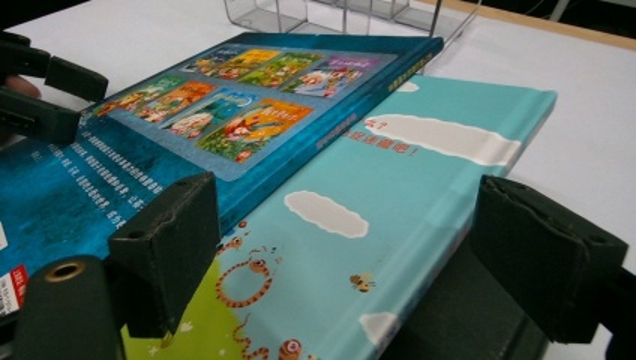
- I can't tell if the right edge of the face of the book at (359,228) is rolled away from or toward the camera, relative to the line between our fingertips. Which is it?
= Toward the camera.
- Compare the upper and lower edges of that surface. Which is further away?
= The upper edge.
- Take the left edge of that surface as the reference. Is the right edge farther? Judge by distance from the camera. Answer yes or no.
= No.
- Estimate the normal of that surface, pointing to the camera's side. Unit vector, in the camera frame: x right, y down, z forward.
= x=-0.21, y=-0.73, z=-0.65
